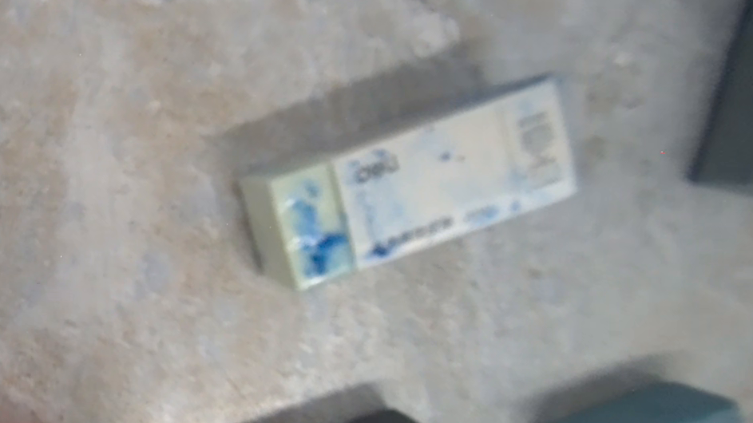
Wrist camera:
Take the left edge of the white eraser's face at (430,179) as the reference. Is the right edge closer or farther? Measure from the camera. farther
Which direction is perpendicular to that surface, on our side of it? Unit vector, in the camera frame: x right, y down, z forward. (0.57, 0.10, -0.81)
